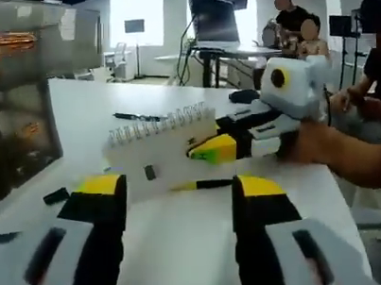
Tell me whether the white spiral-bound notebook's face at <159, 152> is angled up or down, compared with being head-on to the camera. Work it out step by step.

Normal (right, down, forward): x=0.38, y=0.47, z=-0.80
Result: down

